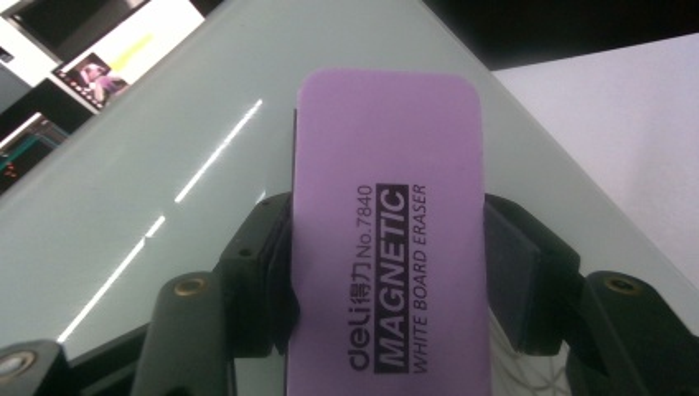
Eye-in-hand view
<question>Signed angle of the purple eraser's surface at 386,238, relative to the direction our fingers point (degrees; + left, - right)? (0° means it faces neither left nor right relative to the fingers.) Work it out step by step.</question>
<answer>Normal (right, down, forward): x=0.10, y=-0.08, z=-0.99
Fingers: x=0.00, y=-0.30, z=0.95
Result: -6</answer>
